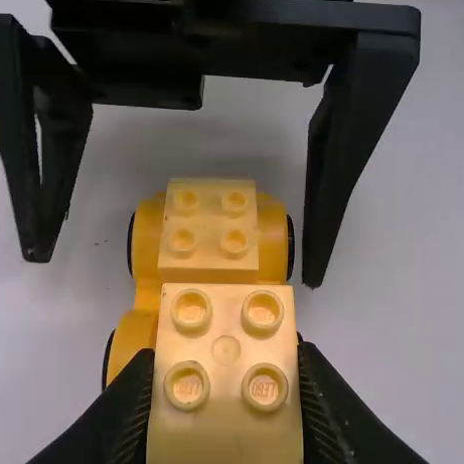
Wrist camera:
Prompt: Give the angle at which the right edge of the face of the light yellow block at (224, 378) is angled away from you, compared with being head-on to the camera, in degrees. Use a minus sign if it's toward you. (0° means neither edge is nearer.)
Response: 0

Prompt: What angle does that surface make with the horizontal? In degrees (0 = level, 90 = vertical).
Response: 6 degrees.

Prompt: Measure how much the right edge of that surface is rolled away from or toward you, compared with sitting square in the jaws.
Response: 0 degrees.

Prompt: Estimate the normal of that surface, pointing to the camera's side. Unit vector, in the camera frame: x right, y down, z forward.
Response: [0.02, -0.46, -0.89]

